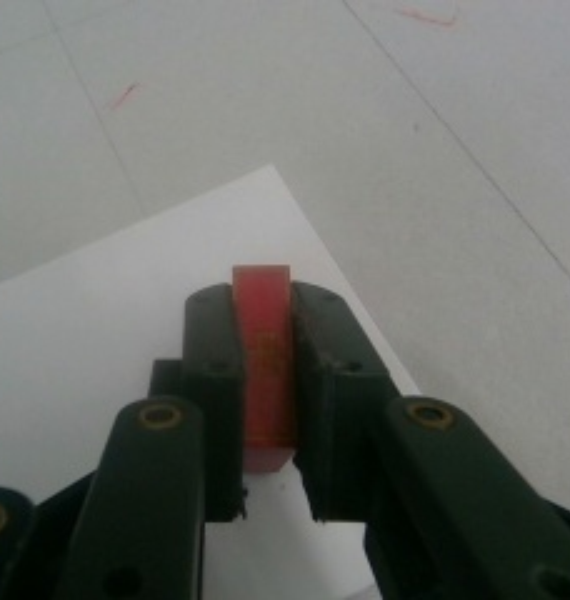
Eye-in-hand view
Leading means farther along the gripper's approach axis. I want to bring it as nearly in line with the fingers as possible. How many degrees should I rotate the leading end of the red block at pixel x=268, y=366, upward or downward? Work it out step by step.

Ends: upper x=260, y=265; lower x=276, y=471
Axis, lower to upper (right, down, forward): (-0.09, -0.86, 0.50)
Fingers: (-0.13, -0.31, 0.94)
Result: Turn it 41° downward.

